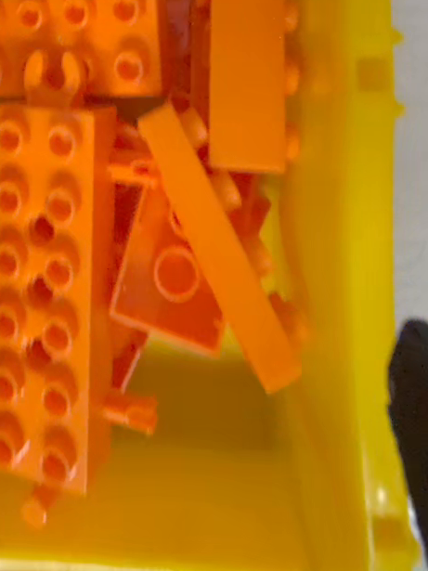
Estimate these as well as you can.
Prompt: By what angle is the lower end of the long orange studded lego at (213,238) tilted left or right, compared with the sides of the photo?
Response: right by 27°

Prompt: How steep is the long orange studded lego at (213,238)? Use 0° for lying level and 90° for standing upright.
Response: 6°

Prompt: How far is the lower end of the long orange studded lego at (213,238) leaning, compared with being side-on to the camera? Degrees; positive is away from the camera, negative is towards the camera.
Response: 11

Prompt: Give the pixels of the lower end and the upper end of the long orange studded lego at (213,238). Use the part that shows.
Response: (287,385) and (149,112)

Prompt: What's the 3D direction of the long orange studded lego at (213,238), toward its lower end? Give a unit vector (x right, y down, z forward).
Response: (0.46, 0.86, 0.23)

